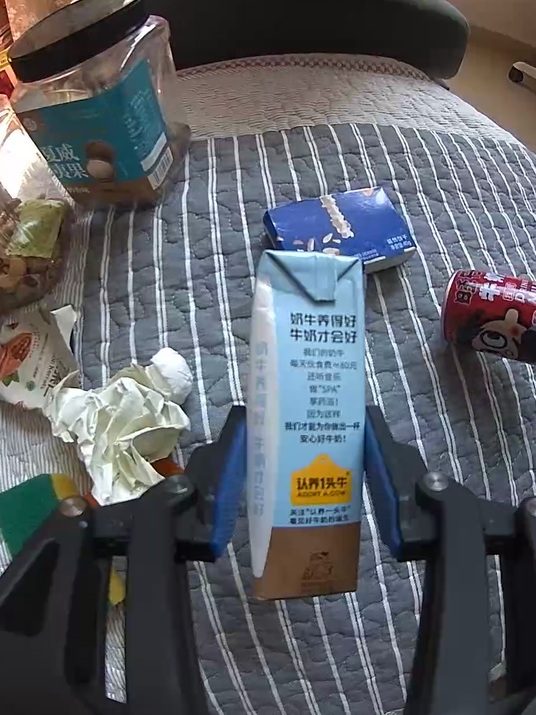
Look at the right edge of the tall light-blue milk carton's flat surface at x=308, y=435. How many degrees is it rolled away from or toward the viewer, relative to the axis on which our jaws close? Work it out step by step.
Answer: Normal (right, down, forward): x=0.07, y=-0.16, z=-0.99
Line between the fingertips: x=1.00, y=0.01, z=-0.09
Result: 9 deg away
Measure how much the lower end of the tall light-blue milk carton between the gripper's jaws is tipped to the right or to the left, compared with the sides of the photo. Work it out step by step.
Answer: Ends: lower x=304, y=601; upper x=307, y=249
Result: 0 deg
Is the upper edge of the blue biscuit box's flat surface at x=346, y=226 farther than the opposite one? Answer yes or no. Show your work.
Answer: Normal (right, down, forward): x=0.02, y=-0.23, z=-0.97
Result: yes
